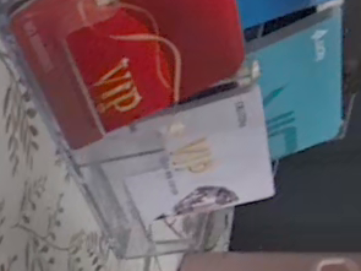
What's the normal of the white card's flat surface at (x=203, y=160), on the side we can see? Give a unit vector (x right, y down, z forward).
[0.20, 0.87, -0.46]
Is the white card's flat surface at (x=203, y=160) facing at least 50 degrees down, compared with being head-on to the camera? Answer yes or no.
yes
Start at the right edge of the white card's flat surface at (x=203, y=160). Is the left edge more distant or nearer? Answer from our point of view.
nearer
